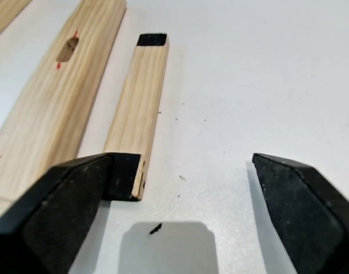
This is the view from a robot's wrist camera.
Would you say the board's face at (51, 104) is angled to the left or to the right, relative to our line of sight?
To the left.
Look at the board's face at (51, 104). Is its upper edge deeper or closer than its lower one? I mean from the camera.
Deeper.
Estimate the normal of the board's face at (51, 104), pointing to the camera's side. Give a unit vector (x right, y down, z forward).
[-0.08, -0.48, -0.88]
